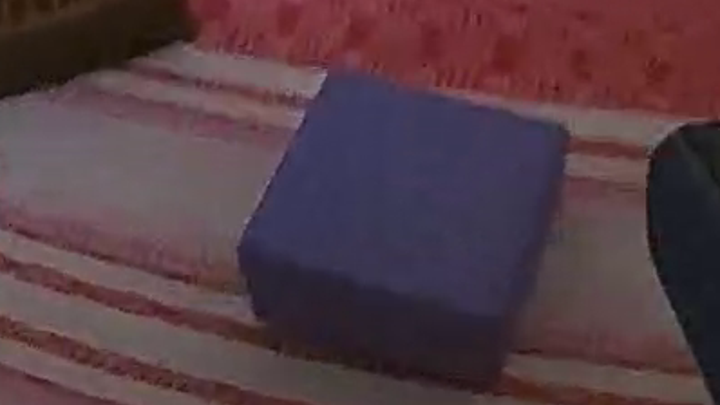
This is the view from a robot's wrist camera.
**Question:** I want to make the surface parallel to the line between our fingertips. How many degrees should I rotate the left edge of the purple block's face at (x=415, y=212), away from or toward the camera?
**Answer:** turn it 5° toward the camera

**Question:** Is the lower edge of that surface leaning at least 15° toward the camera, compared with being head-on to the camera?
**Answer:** yes

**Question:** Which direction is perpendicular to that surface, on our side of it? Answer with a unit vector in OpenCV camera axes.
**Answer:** (-0.05, -0.53, -0.84)

